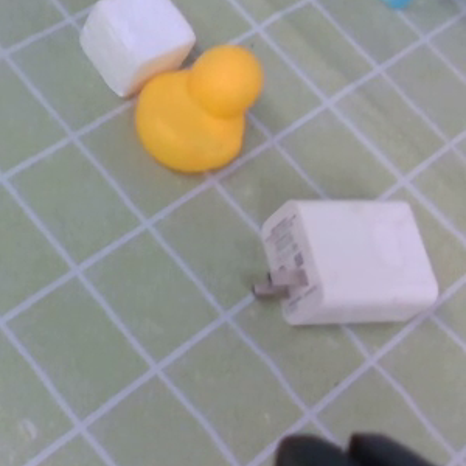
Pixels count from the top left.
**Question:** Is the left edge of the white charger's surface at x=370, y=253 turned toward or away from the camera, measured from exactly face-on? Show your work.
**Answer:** Normal (right, down, forward): [0.48, -0.43, -0.77]
Result: Toward.

